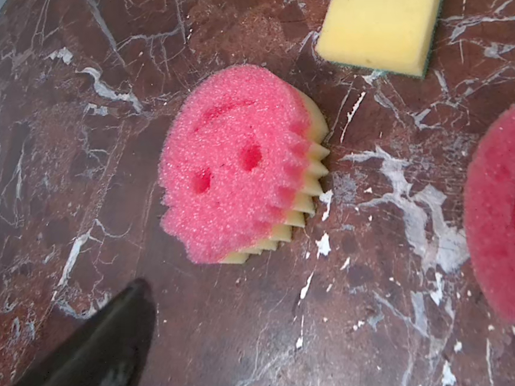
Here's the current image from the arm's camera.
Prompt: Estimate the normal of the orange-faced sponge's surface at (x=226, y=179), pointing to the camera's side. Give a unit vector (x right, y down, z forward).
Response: [-0.61, -0.14, -0.78]

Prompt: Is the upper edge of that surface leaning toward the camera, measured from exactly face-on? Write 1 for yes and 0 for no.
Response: 0

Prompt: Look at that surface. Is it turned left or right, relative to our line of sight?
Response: Left.

